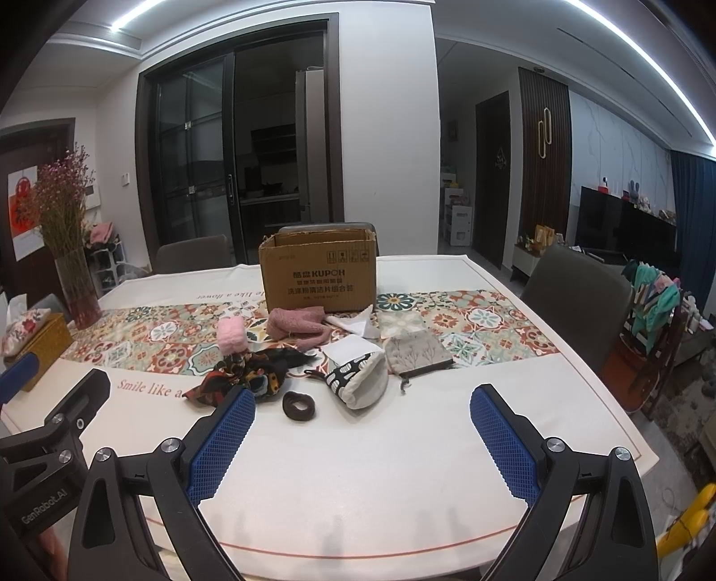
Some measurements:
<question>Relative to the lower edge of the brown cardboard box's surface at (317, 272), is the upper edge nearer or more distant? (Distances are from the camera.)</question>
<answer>Nearer</answer>
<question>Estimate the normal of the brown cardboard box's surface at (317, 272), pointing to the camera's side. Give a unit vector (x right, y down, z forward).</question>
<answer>(0.05, 0.40, -0.92)</answer>
